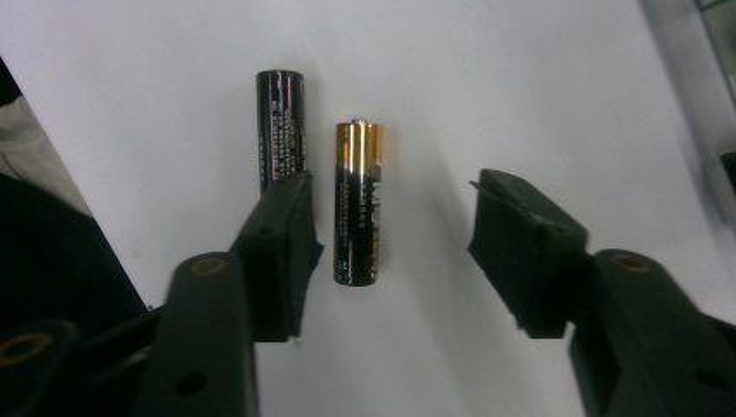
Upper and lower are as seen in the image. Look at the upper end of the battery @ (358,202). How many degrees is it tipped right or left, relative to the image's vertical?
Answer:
Right by 3°
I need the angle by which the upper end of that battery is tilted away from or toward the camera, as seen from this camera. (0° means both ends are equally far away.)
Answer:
Toward by 8°
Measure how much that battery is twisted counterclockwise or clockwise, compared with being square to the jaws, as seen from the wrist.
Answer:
Clockwise by 3°
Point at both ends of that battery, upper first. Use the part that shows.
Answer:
(362,119) and (354,285)
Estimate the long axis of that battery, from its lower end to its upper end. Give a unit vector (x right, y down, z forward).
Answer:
[0.05, -0.99, -0.14]
